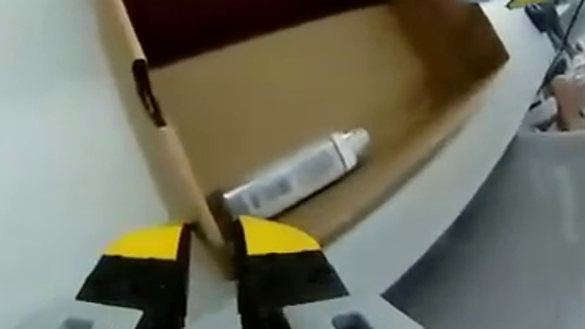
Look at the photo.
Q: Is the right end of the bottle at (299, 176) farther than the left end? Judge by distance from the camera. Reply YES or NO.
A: YES
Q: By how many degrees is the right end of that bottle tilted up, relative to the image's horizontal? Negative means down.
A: 27
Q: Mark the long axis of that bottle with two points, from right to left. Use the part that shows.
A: (370, 137) and (225, 211)
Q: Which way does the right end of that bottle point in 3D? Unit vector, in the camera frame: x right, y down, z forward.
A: [0.79, -0.38, 0.49]
